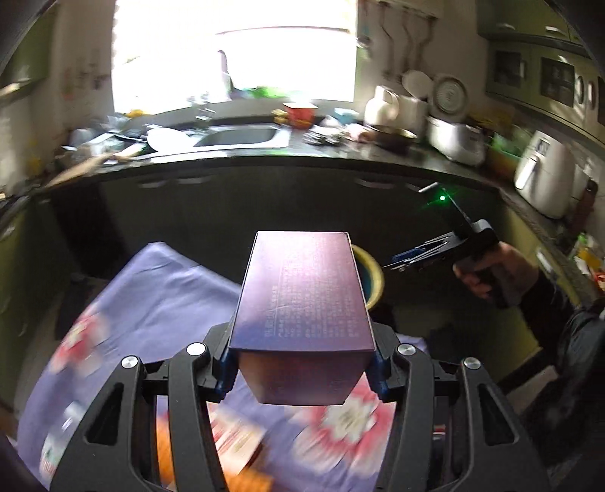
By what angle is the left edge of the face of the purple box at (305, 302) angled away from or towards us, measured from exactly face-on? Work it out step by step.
Normal (right, down, forward): x=0.00, y=-0.80, z=-0.59
Result: 0°

